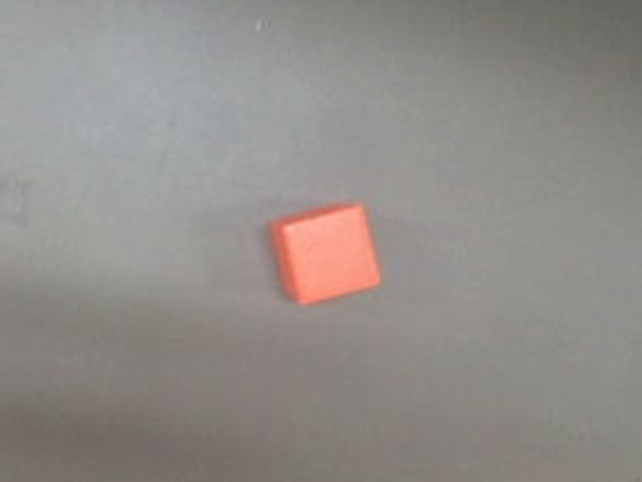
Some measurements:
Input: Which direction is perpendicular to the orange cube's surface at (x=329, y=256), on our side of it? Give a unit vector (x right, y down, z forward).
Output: [0.20, 0.06, -0.98]
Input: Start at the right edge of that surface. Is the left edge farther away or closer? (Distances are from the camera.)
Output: closer
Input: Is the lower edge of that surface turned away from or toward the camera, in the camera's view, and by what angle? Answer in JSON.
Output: {"direction": "away", "degrees": 5}
